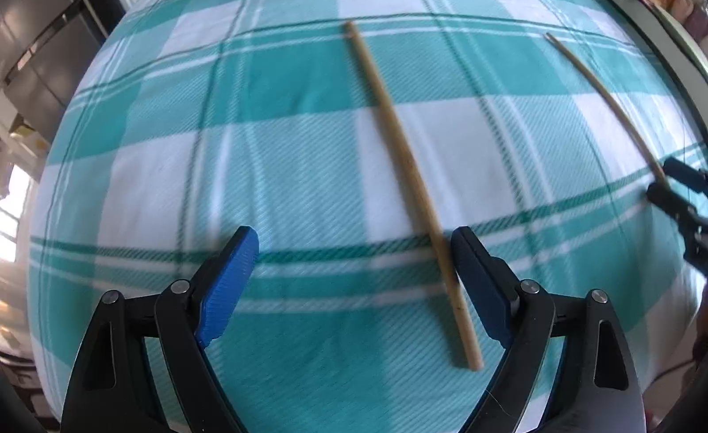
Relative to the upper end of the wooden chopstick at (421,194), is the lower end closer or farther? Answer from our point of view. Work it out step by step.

Ends: lower (476,370); upper (348,21)
Axis, upper to lower (right, down, forward): [0.24, 0.92, -0.30]
Result: closer

